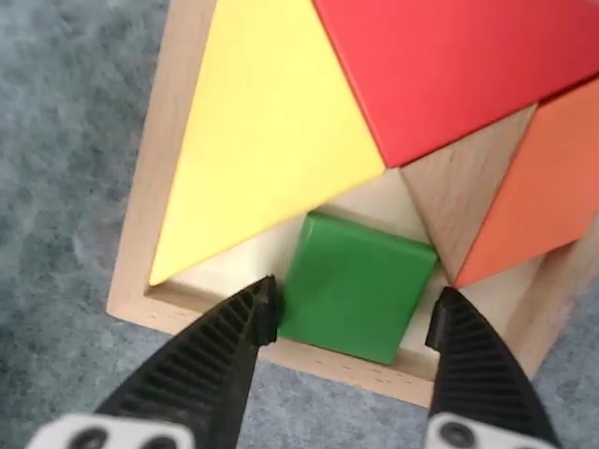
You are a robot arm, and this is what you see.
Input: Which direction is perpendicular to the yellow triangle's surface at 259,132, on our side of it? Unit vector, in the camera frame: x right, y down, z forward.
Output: [-0.06, 0.29, -0.95]
